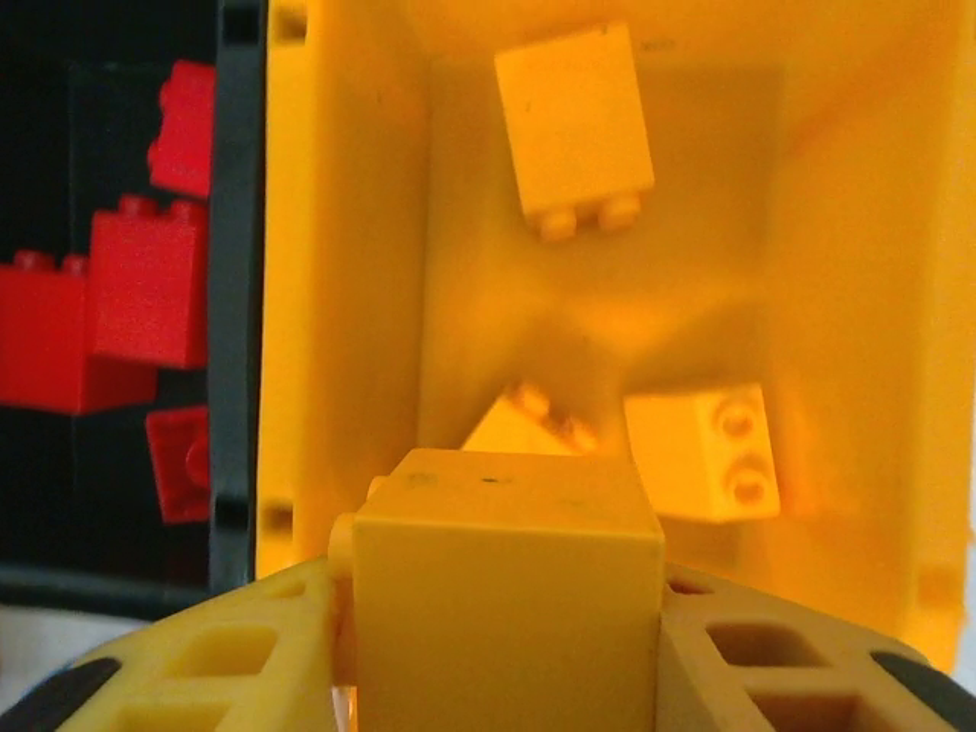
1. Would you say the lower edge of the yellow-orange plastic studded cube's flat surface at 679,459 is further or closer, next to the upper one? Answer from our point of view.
further
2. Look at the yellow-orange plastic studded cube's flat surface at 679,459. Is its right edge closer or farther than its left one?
closer
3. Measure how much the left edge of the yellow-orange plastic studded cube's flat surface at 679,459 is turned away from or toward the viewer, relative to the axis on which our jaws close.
away from the viewer by 52°
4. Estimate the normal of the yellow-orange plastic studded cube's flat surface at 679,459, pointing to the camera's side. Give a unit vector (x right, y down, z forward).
(-0.79, 0.17, -0.59)
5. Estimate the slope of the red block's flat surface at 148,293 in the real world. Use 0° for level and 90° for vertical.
1°
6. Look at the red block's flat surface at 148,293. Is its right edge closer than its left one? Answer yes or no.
yes
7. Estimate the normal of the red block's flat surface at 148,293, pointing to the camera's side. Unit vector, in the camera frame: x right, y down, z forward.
(-0.13, 0.08, -0.99)
